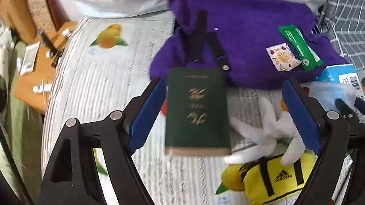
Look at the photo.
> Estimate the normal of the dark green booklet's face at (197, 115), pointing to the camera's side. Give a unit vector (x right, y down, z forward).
[-0.05, -0.30, -0.95]
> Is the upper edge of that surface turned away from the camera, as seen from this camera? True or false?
true
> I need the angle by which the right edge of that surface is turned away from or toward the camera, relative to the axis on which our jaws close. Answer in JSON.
{"direction": "away", "degrees": 8}
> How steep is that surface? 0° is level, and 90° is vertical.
1 degree
